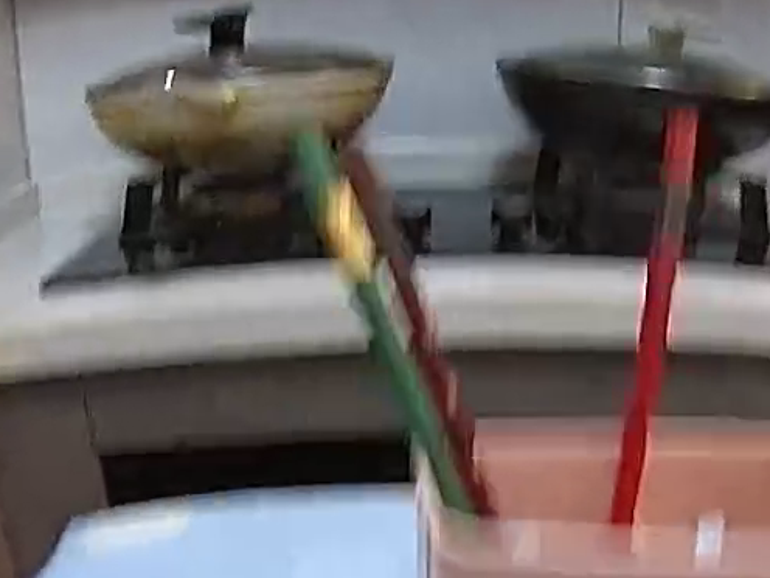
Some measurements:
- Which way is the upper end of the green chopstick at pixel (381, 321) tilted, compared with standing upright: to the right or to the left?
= To the left.
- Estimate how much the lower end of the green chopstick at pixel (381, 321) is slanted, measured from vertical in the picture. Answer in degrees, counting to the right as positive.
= 23
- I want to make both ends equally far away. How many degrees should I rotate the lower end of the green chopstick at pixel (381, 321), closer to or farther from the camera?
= Turn it 3° closer to the camera.
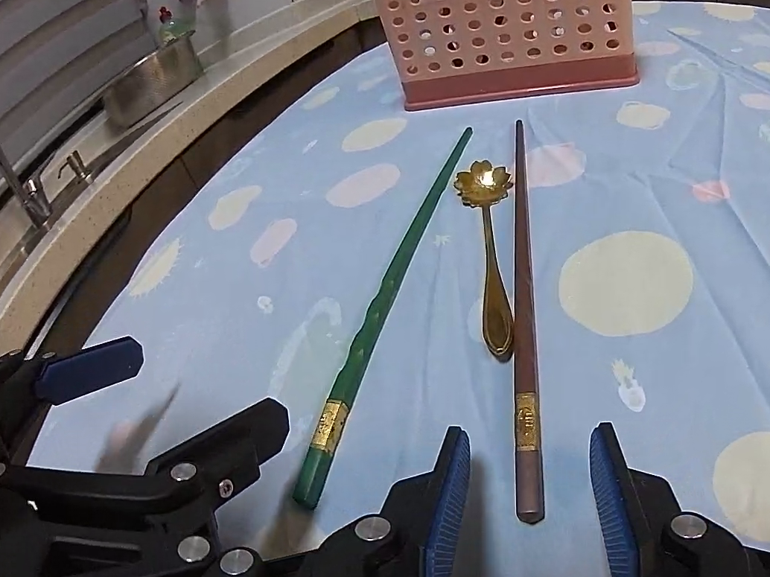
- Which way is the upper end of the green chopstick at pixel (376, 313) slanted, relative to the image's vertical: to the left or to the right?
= To the right.
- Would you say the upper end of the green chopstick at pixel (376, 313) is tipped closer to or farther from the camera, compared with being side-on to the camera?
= Farther from the camera.
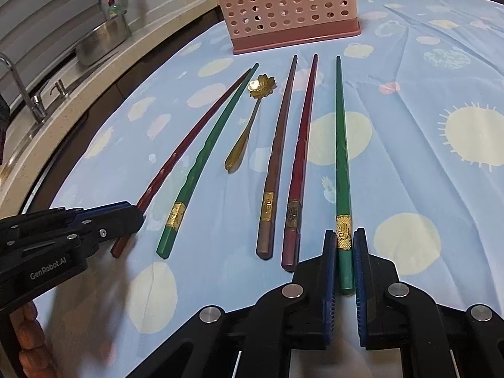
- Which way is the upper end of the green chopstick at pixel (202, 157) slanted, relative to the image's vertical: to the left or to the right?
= To the right.
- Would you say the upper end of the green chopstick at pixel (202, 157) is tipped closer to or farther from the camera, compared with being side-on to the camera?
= Farther from the camera.
